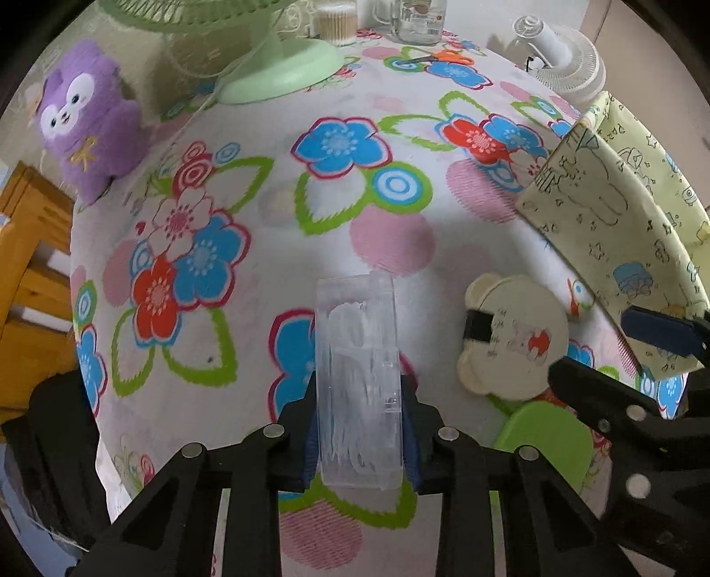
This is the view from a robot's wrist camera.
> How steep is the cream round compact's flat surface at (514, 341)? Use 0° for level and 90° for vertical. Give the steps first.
Normal (right, down, forward): [-0.07, -0.19, -0.98]
Up: [-0.04, -0.32, -0.95]
Result: 8°
